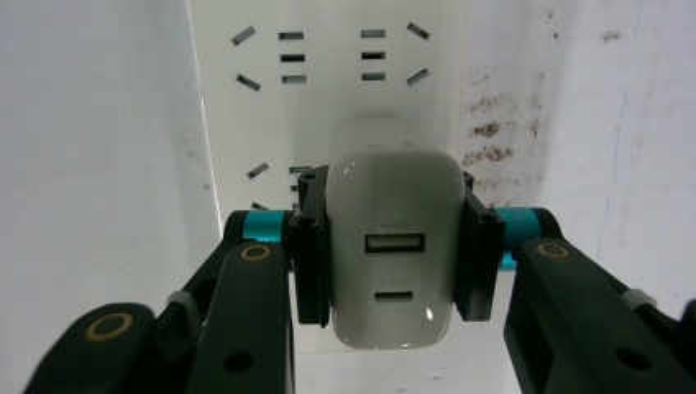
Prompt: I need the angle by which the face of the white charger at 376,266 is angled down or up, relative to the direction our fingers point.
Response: Up by 2 deg.

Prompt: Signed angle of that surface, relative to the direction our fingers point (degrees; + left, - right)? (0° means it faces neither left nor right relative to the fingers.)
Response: -1

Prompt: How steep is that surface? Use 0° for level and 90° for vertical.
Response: 3 deg.

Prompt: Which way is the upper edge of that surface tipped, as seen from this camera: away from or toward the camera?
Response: Toward the camera.

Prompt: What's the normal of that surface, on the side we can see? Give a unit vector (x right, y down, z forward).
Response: [0.02, 0.27, -0.96]

